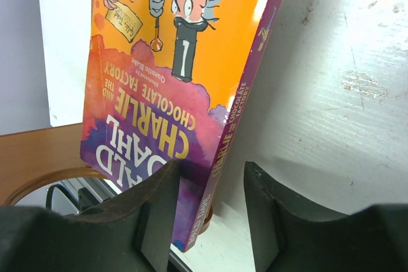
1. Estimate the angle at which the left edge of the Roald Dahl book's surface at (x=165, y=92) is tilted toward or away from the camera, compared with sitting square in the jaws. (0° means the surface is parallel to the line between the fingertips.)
away by 34 degrees
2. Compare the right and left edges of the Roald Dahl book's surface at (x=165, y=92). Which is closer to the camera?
right
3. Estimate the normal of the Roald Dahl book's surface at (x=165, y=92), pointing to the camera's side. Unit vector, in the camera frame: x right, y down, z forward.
x=-0.60, y=0.17, z=-0.78
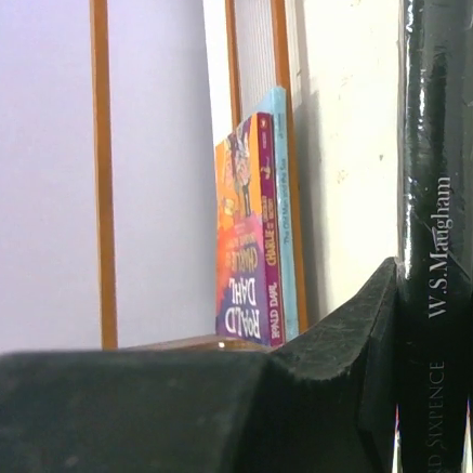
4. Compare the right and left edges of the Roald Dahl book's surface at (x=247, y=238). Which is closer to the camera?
right
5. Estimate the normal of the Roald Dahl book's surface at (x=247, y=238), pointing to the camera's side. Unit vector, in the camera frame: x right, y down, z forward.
x=-0.95, y=0.02, z=-0.30
